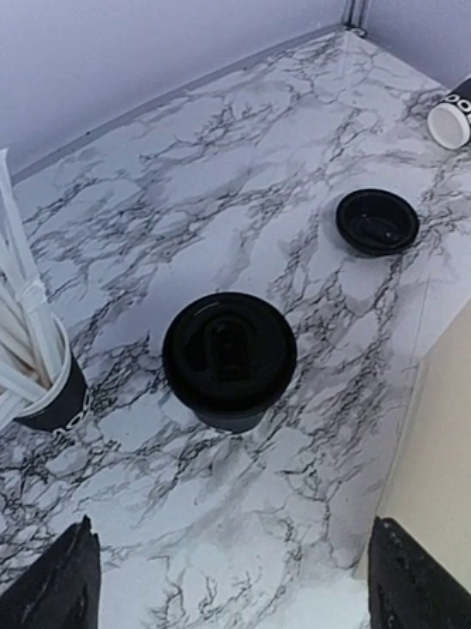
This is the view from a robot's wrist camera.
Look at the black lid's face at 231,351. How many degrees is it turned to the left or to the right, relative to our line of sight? To the right by 1 degree.
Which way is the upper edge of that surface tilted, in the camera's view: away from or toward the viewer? Away from the viewer.
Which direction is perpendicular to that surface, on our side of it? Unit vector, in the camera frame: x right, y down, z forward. (0.02, -0.50, -0.86)
